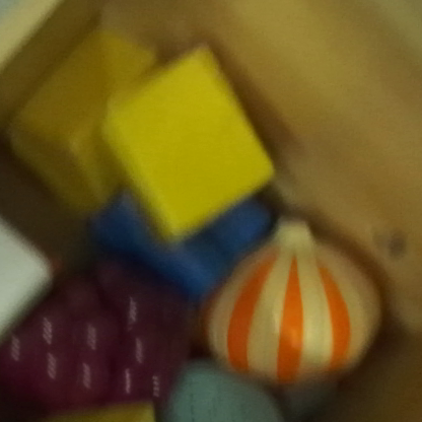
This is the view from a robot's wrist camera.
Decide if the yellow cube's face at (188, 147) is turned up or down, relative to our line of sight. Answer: Up.
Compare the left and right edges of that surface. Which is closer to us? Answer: The left edge.
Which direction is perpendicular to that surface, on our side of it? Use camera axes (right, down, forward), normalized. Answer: (0.32, -0.15, -0.94)
